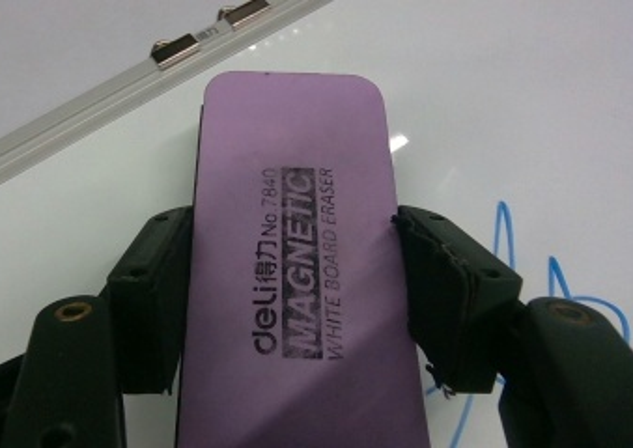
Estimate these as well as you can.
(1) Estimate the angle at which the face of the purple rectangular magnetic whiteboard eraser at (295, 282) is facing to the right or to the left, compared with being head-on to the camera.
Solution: Right by 7 degrees.
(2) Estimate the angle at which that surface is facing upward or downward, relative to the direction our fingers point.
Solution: Up by 39 degrees.
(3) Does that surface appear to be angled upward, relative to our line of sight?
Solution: Yes.
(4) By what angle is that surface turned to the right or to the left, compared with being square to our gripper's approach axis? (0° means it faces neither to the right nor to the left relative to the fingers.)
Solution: Right by 2 degrees.
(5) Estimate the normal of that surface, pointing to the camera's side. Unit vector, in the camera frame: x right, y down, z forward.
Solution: [0.17, -0.37, -0.91]
